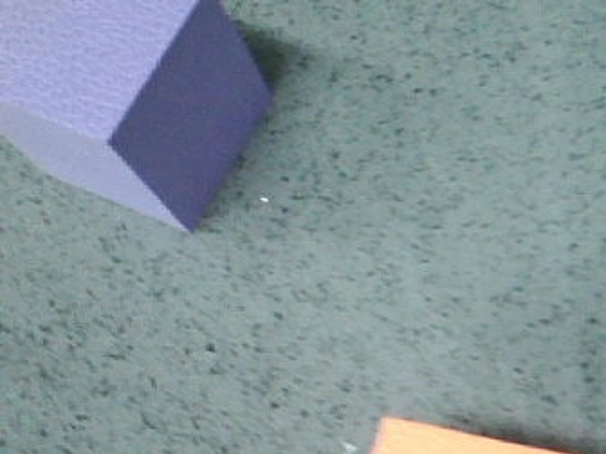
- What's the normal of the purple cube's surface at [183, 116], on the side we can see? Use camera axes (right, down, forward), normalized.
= [0.83, 0.36, -0.42]
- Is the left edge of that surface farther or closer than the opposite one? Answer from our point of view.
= closer
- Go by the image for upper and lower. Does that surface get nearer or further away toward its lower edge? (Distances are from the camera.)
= further away
